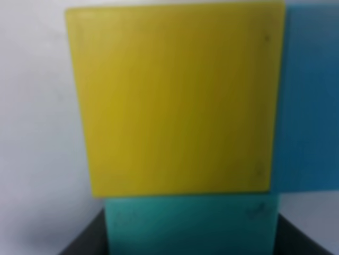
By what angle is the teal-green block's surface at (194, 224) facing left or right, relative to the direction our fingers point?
right by 1°
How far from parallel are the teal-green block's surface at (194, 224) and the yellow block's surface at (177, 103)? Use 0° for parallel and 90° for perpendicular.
1°
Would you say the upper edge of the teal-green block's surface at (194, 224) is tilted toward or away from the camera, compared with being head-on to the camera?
toward the camera
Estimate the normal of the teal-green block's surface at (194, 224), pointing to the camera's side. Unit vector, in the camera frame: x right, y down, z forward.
[0.02, 0.33, -0.94]
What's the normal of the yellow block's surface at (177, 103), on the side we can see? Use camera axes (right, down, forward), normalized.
[0.04, 0.33, -0.94]
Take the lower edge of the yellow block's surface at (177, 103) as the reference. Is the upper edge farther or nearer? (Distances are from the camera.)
nearer
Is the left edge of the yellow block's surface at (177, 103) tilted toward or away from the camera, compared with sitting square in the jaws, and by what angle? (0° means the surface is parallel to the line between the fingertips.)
toward the camera by 2°
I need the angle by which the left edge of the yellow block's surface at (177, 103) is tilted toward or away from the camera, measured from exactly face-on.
toward the camera by 4°
